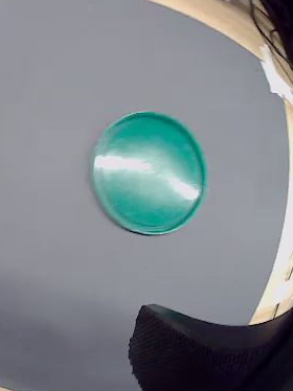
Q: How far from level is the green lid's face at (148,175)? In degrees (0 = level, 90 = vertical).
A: 1 degree.
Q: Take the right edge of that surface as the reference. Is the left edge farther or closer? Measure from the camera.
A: Closer.
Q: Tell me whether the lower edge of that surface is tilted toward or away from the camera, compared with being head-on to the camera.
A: Toward.
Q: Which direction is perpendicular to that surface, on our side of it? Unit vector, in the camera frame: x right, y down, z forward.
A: x=0.23, y=-0.12, z=-0.97
